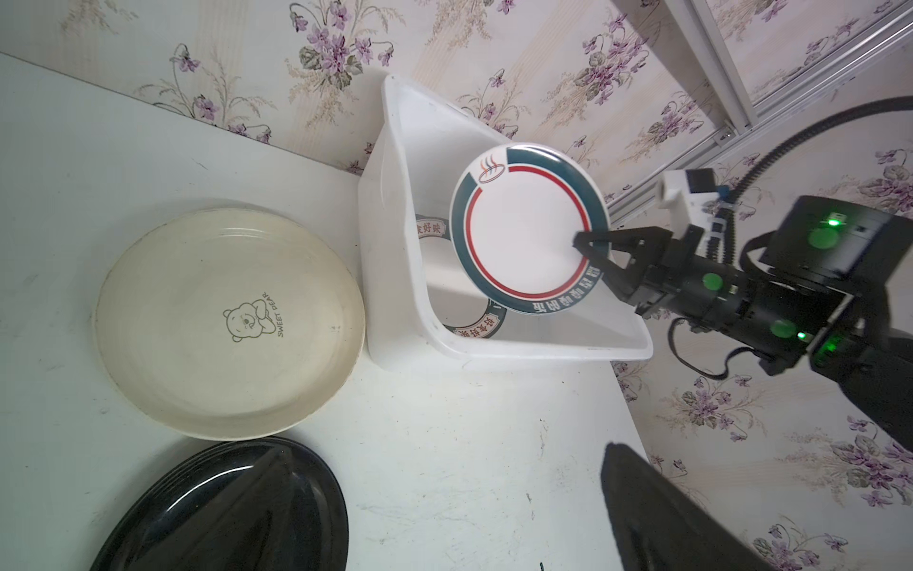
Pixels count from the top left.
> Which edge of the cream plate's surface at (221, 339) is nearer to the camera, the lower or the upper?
The lower edge.
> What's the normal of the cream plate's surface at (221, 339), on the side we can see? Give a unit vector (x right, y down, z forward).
[0.59, -0.43, -0.69]
